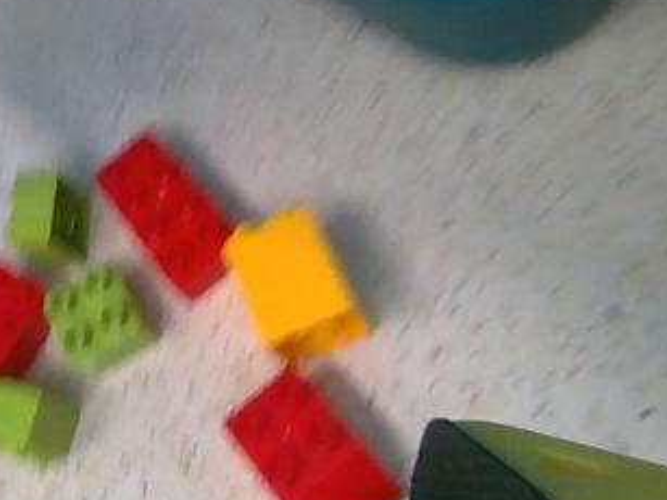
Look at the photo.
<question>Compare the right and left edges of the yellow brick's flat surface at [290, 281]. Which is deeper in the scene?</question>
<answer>Left.</answer>
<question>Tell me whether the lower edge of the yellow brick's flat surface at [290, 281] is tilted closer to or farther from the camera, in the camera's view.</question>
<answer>Closer.</answer>
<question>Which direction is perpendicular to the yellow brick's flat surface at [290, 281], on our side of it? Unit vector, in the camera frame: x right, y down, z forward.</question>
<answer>x=-0.22, y=-0.32, z=-0.92</answer>
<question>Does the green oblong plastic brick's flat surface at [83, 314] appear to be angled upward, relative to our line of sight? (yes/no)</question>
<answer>Yes.</answer>
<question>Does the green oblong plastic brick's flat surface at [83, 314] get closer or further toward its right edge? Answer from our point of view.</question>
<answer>Closer.</answer>
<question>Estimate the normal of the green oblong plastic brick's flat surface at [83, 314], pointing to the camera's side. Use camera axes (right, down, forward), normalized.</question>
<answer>x=-0.20, y=-0.31, z=-0.93</answer>
